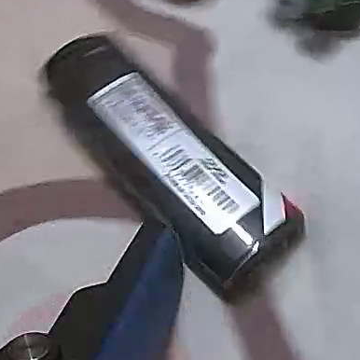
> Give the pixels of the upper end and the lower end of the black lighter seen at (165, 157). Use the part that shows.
(63, 45) and (273, 264)
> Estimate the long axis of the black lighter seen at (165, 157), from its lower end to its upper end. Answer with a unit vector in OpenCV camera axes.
(-0.61, -0.63, 0.48)
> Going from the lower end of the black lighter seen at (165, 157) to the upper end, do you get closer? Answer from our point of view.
No
